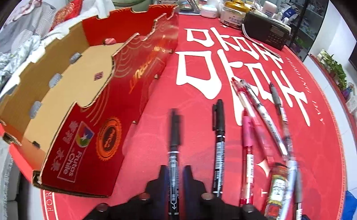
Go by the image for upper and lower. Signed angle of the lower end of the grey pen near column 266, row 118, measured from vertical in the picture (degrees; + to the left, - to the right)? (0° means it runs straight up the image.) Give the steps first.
Ends: lower column 286, row 159; upper column 240, row 80
Result: -30
